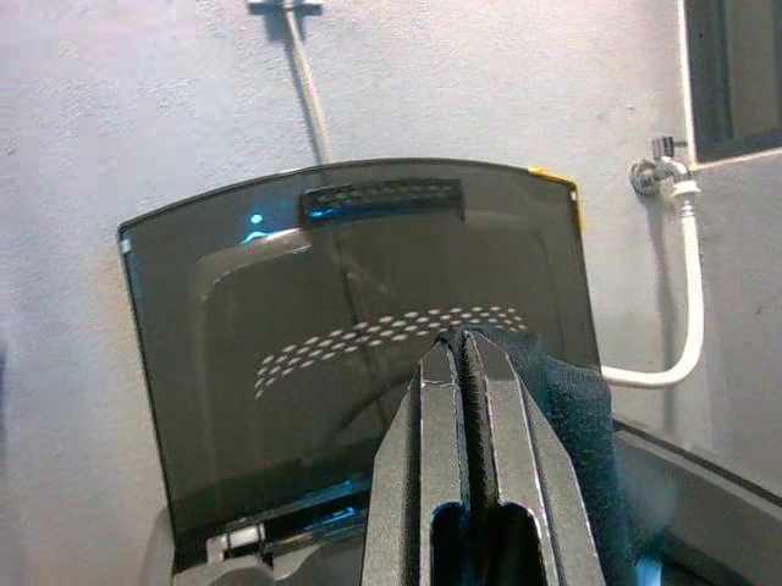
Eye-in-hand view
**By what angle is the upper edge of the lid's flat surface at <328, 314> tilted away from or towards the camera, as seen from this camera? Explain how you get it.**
Normal (right, down, forward): (0.36, 0.06, -0.93)
Result: Towards the camera by 6 degrees

